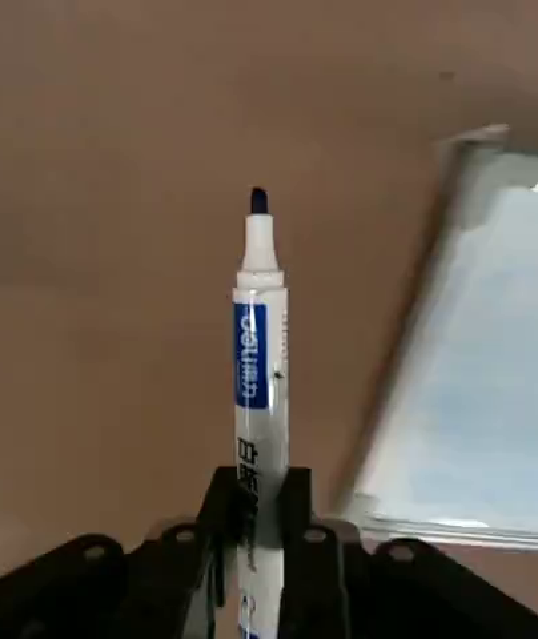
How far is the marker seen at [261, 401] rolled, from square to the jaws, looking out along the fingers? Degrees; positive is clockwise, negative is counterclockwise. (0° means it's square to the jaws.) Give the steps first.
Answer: Ends: upper [259, 188]; lower [263, 638]
Axis, lower to upper (right, down, forward): [-0.01, -1.00, -0.08]
Fingers: [0.06, -0.11, 0.99]
Result: 0
